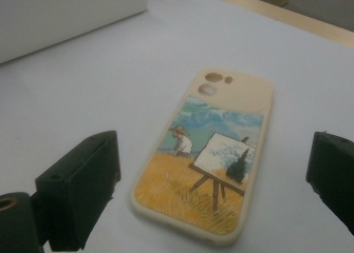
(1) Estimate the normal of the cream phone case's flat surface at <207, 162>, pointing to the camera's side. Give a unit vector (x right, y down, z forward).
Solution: [-0.04, -0.65, -0.76]
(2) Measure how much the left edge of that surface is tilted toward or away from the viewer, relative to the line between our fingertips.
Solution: 0°.
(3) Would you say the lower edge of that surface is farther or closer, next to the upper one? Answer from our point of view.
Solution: Closer.
